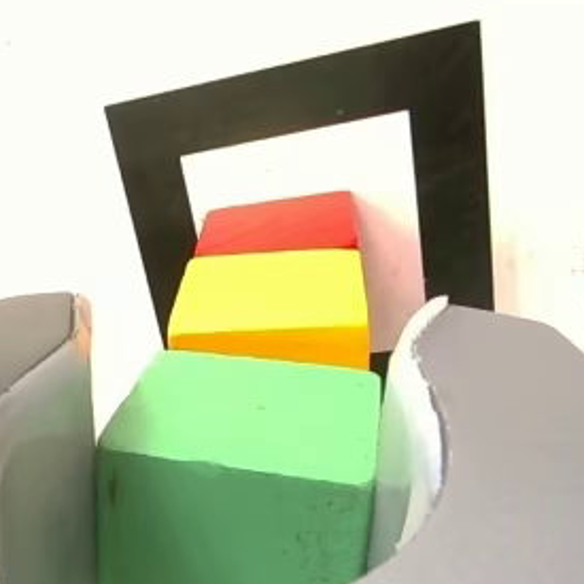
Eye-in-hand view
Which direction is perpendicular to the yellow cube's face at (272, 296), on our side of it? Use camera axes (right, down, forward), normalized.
x=-0.05, y=-0.89, z=-0.45

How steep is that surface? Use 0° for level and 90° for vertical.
87 degrees.

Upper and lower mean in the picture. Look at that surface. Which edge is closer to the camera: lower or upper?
Lower.

